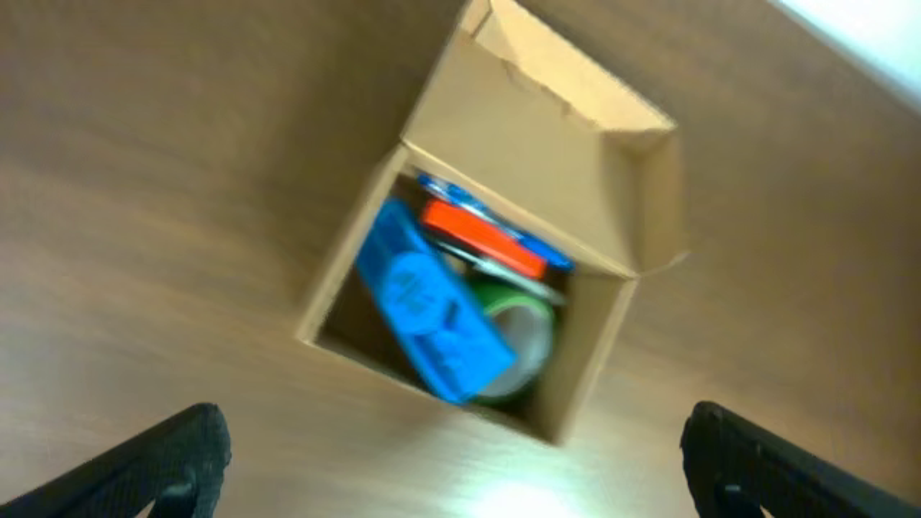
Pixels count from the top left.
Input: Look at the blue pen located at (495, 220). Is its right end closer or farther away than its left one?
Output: Farther away
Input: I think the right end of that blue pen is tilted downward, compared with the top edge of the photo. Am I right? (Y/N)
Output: Y
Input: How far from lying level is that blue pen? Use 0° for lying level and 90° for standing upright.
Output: 6°
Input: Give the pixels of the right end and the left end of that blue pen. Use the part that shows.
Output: (572, 267) and (419, 173)
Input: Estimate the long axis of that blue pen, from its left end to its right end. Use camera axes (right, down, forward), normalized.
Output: x=0.81, y=0.45, z=0.38
